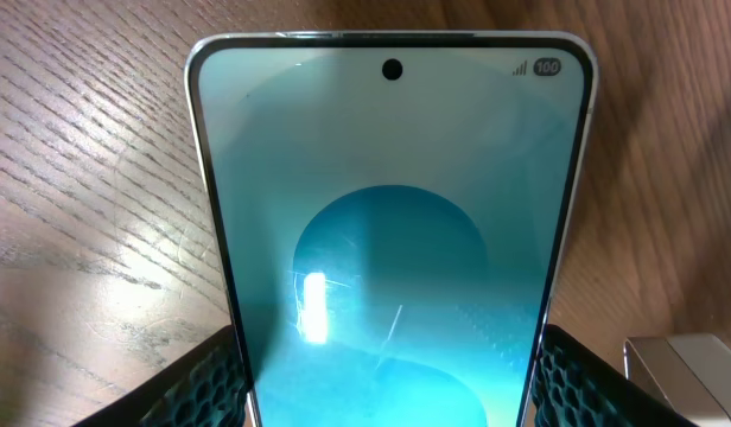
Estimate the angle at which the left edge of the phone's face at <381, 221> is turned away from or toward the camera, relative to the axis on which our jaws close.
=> 0°
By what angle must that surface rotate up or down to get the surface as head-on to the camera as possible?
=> turn it 26° up
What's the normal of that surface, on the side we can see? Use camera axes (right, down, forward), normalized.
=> x=-0.04, y=0.42, z=-0.91
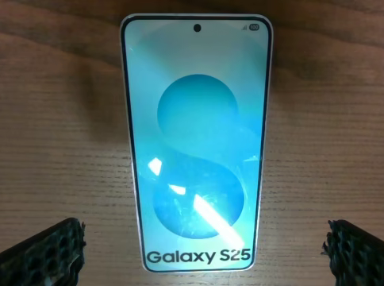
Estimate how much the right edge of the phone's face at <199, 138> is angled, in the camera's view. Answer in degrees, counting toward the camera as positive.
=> -3
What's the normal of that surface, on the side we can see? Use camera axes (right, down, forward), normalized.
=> x=0.02, y=0.32, z=-0.95
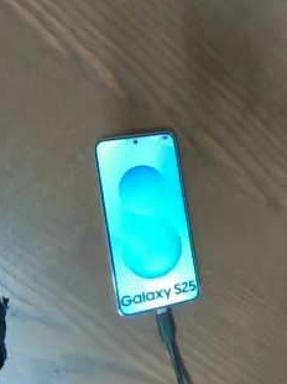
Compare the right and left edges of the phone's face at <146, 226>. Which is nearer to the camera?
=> left
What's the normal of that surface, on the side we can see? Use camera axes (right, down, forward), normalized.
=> x=0.16, y=-0.05, z=-0.99
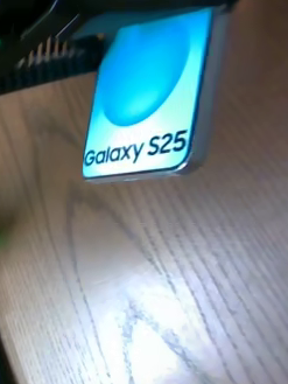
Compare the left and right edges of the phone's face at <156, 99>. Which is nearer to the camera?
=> right
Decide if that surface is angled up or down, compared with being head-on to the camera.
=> up
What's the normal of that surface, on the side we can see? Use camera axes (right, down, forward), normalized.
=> x=-0.71, y=-0.18, z=-0.68
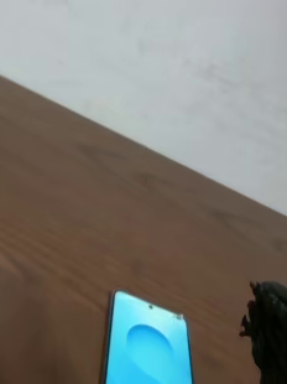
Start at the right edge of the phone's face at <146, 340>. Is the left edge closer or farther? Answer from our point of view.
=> closer
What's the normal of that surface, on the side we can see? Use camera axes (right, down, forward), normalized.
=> x=0.47, y=-0.75, z=-0.47
